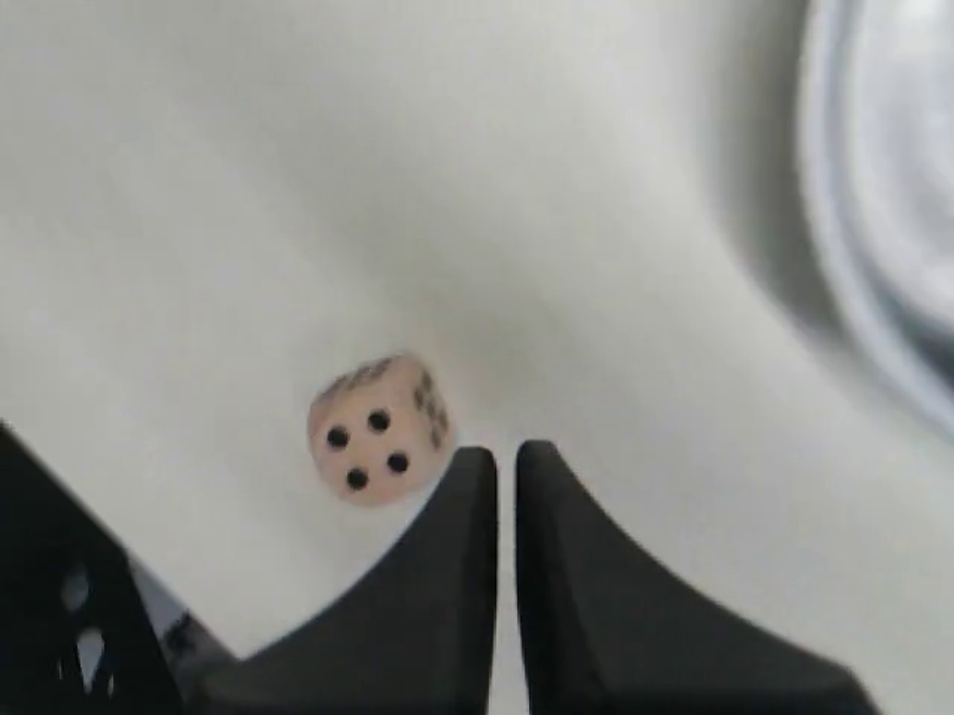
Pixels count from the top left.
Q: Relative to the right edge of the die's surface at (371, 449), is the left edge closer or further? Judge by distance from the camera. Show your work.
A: Normal (right, down, forward): (-0.08, 0.29, -0.96)
Result: further
